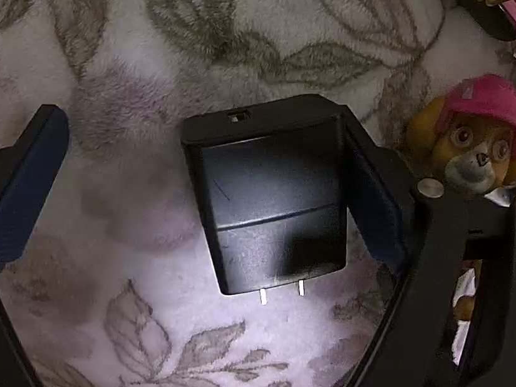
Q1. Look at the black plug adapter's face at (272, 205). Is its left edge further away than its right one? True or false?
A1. False.

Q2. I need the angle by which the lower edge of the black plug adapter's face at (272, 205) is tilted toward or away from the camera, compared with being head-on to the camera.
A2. Away by 31 degrees.

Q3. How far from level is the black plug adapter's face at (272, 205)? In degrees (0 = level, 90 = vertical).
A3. 8 degrees.

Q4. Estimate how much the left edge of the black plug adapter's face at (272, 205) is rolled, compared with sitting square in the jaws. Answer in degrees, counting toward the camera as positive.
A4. -2

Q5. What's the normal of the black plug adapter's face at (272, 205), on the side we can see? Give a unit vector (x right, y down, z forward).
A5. x=0.15, y=0.48, z=-0.86

